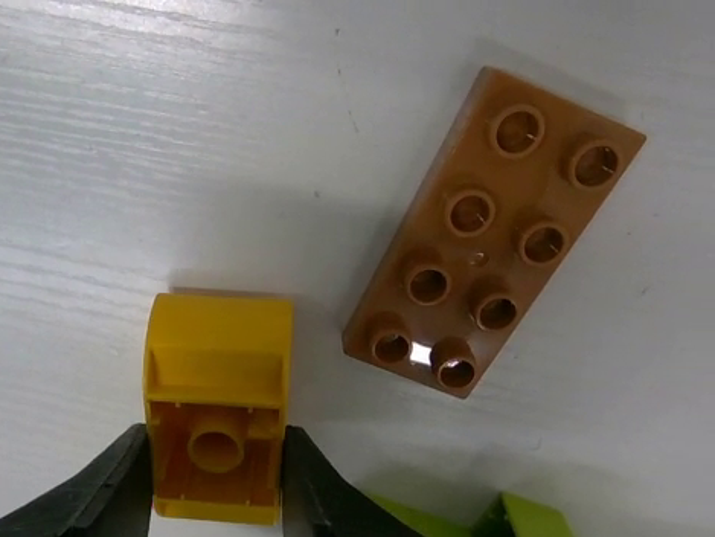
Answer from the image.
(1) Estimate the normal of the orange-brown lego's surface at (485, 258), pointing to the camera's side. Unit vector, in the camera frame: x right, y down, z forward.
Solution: (0.01, 0.35, -0.94)
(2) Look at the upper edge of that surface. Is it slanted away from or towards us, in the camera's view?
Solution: Towards.
